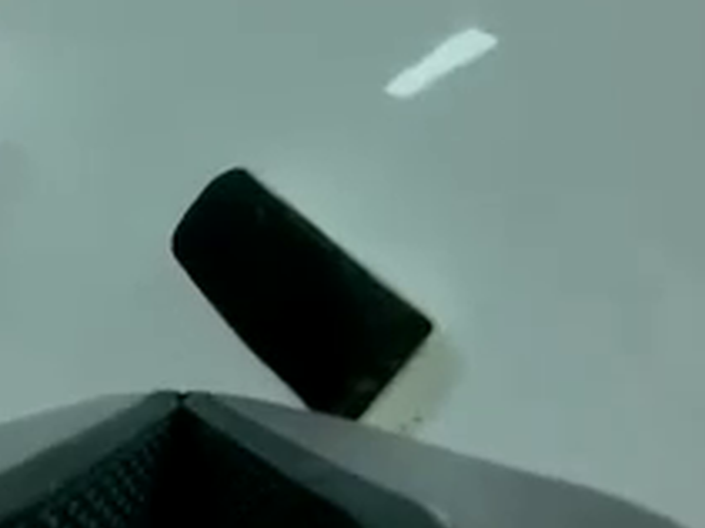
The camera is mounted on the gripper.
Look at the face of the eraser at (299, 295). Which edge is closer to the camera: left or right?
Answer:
right
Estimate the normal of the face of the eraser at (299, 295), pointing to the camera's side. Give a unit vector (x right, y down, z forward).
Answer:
x=-0.38, y=-0.09, z=-0.92
